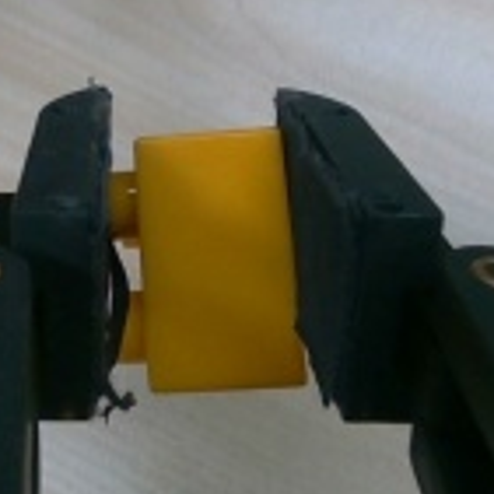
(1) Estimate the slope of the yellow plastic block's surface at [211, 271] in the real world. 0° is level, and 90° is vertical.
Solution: 11 degrees
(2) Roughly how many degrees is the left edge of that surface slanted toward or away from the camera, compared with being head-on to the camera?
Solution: Toward by 5 degrees
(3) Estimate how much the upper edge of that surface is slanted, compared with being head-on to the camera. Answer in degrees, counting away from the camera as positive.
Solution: -2
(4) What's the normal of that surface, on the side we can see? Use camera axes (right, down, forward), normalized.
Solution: [0.13, 0.00, -0.99]
